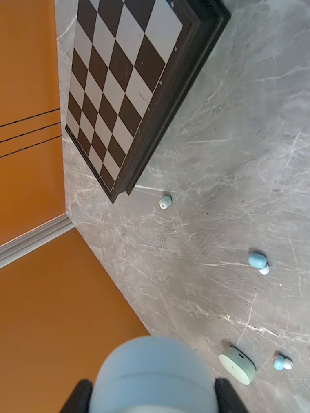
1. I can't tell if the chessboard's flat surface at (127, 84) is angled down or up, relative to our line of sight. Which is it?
Down.
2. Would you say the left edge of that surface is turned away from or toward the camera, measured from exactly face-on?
Away.
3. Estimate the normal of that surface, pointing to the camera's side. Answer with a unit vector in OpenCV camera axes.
x=-0.74, y=0.42, z=-0.52
